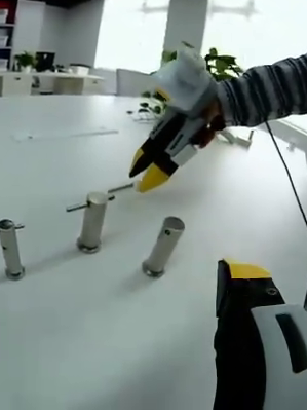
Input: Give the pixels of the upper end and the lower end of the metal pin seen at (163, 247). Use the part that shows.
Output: (178, 218) and (148, 275)
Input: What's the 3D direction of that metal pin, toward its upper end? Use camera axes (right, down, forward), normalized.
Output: x=0.28, y=-0.78, z=-0.55
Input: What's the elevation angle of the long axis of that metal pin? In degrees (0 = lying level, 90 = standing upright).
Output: 88°
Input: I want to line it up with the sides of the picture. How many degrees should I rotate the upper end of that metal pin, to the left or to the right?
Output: turn it 28° left
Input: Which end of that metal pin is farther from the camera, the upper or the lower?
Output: lower
